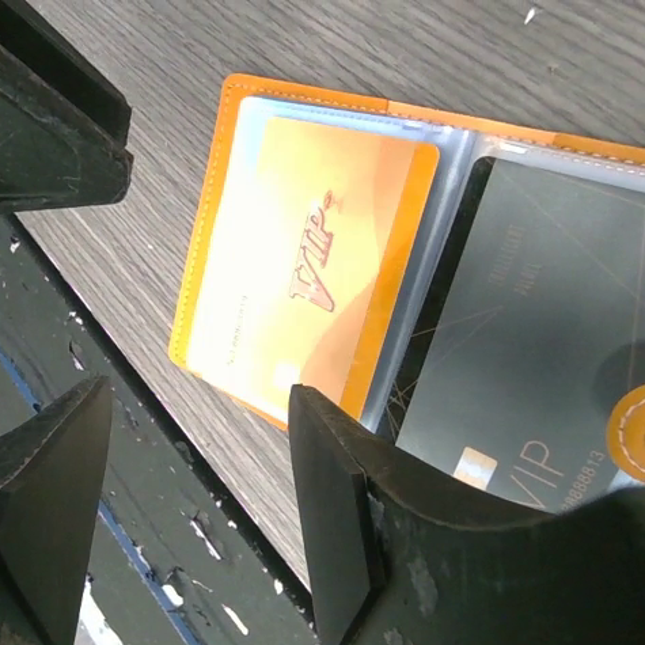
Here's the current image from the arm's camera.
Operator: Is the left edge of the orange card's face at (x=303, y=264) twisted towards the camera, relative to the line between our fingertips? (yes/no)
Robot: no
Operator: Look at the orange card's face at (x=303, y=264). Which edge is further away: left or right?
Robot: the left edge
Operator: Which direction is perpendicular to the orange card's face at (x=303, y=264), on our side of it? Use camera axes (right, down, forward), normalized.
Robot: (-0.51, 0.11, -0.86)
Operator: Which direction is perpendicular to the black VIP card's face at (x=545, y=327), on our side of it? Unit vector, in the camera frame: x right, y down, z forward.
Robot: (-0.46, 0.16, -0.88)
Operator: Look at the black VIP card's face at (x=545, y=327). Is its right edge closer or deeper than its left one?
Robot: closer
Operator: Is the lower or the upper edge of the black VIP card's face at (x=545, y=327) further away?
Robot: the lower edge
